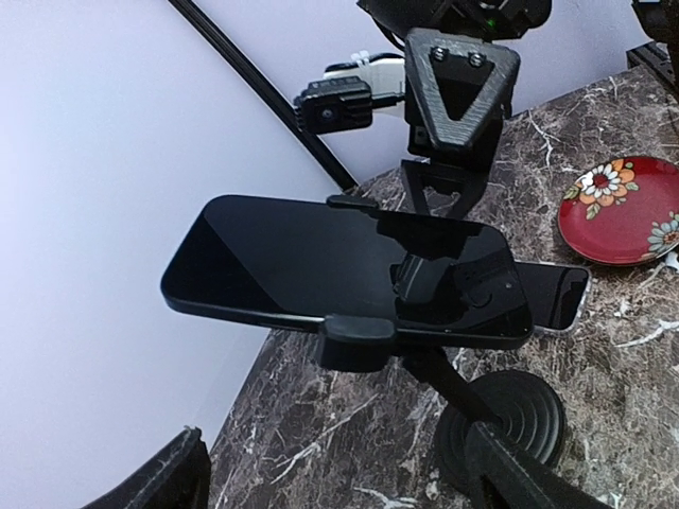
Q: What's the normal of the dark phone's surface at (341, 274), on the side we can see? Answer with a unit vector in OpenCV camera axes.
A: [0.07, -0.72, -0.69]
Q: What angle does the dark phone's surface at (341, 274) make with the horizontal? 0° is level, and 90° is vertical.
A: 43 deg
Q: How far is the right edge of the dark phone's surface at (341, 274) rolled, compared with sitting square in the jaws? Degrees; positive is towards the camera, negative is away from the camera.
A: -5
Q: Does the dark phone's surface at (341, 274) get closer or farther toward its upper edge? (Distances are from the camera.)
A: Farther
